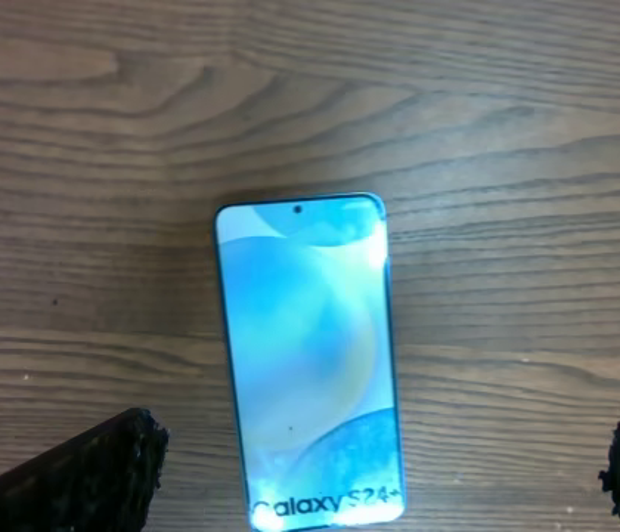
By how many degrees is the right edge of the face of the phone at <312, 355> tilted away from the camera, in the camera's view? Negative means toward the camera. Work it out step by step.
Normal (right, down, forward): [-0.07, 0.09, -0.99]
Result: -4
